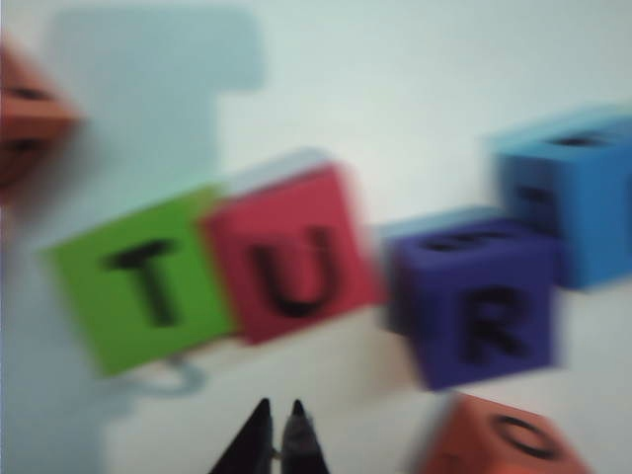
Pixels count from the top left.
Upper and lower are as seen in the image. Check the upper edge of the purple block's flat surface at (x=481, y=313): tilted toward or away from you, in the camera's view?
toward me
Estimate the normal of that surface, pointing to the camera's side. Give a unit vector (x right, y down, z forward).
[0.04, 0.26, -0.96]
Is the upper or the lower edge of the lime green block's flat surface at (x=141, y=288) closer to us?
the upper edge
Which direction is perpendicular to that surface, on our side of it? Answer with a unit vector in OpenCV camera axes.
[0.01, 0.20, -0.98]
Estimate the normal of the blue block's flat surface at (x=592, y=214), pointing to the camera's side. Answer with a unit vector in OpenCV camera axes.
[0.01, 0.24, -0.97]
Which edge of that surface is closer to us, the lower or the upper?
the upper edge
